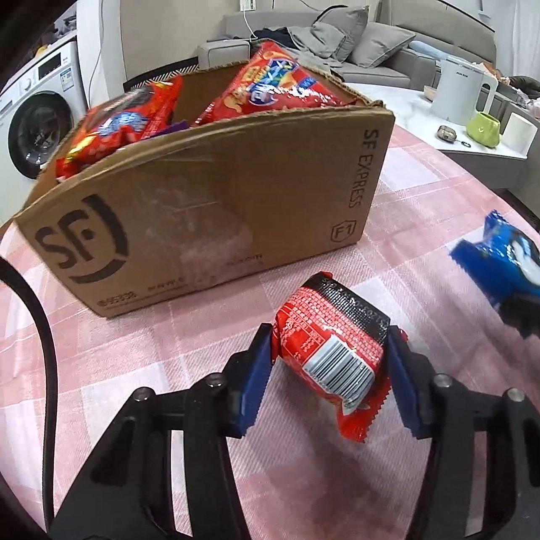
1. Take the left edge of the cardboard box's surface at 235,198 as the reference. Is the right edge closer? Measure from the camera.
No.
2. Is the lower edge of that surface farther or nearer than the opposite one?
Farther.
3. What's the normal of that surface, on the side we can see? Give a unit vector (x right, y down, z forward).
x=0.28, y=0.77, z=-0.57
